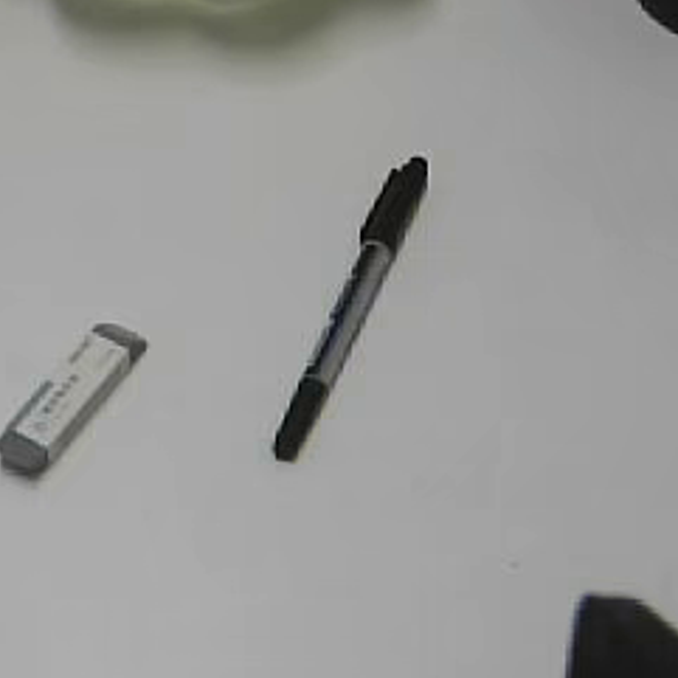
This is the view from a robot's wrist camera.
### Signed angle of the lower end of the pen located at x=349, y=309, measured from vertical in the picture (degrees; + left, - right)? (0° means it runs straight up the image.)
24

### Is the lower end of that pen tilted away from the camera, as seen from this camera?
nope

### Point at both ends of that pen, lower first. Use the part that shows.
x=283, y=460 and x=417, y=156

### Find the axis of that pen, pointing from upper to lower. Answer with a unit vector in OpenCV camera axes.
[-0.32, 0.72, -0.61]

